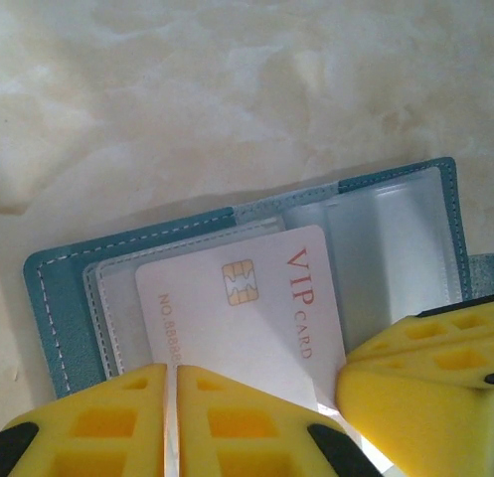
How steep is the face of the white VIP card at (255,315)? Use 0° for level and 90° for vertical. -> 8°
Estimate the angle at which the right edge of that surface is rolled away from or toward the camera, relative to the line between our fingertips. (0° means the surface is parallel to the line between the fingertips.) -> away from the camera by 15°
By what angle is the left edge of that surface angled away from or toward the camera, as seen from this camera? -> toward the camera by 27°
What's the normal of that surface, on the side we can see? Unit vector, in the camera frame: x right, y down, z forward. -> [0.43, 0.05, -0.90]
